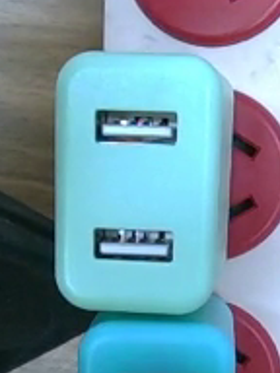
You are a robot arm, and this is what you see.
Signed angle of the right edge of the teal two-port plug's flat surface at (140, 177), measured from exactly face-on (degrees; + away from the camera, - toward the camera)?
-8
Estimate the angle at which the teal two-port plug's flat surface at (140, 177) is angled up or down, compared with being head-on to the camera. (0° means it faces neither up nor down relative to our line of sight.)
0 degrees.
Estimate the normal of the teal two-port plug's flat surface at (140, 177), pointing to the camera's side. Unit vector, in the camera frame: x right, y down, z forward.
x=-0.14, y=0.01, z=-0.99
